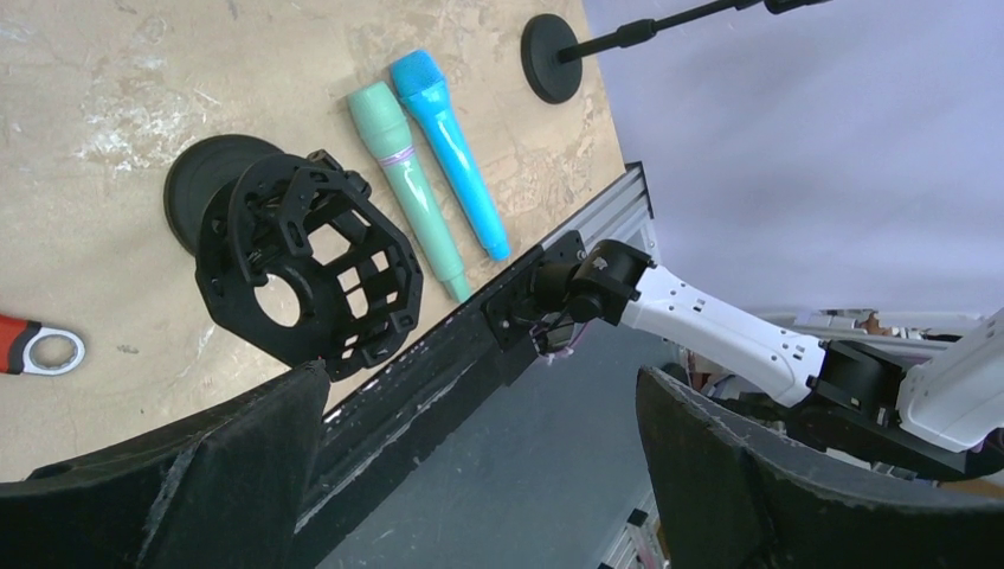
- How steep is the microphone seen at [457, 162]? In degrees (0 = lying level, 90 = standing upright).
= 5 degrees
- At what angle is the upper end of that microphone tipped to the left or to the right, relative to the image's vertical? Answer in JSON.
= {"direction": "left", "degrees": 25}
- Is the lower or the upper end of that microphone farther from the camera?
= the lower end
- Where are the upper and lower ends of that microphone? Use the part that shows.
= [406, 55] and [503, 259]
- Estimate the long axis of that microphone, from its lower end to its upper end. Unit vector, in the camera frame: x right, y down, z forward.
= x=-0.38, y=-0.77, z=-0.52
